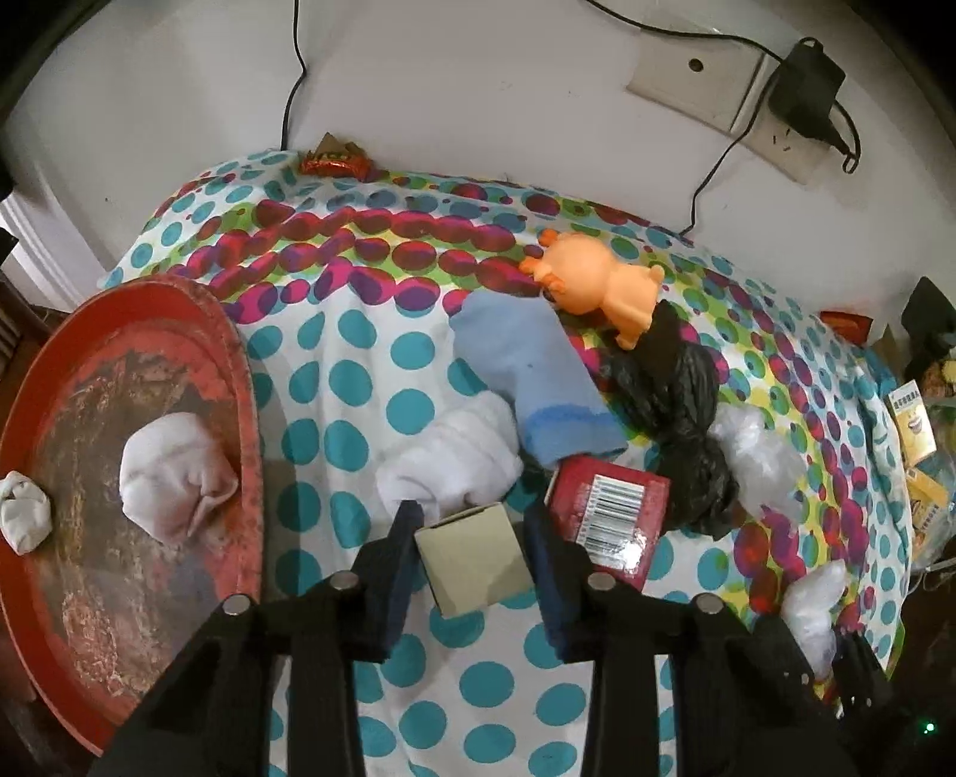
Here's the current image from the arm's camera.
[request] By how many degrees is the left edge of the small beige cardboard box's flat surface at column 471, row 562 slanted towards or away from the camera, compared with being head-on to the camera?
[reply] towards the camera by 2 degrees
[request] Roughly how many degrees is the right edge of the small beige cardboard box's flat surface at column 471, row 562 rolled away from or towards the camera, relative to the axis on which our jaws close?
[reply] away from the camera by 1 degree
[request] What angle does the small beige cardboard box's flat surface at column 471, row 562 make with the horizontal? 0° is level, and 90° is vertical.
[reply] 5 degrees
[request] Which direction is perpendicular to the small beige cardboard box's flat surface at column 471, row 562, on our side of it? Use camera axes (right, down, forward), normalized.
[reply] [0.05, -0.37, -0.93]
